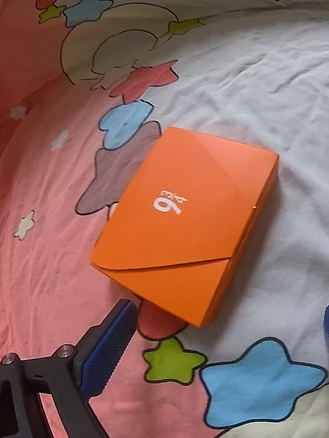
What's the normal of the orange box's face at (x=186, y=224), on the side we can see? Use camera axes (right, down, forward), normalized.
(-0.37, -0.36, -0.86)

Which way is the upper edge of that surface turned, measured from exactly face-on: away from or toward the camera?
Away

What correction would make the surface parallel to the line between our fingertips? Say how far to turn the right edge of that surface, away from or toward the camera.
Turn it away from the camera by 7 deg

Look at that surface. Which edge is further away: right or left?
Left

